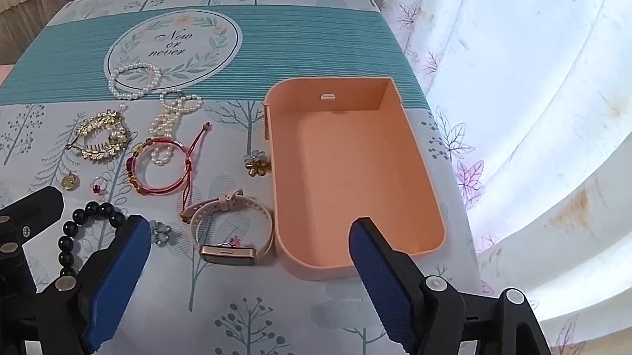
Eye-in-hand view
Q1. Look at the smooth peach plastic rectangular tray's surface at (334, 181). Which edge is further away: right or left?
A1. the right edge

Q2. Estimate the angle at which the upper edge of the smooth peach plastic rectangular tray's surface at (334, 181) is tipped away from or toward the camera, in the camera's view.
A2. 29 degrees away from the camera

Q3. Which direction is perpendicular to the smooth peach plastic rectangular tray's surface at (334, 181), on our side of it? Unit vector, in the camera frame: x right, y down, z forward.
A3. x=0.15, y=-0.49, z=-0.86

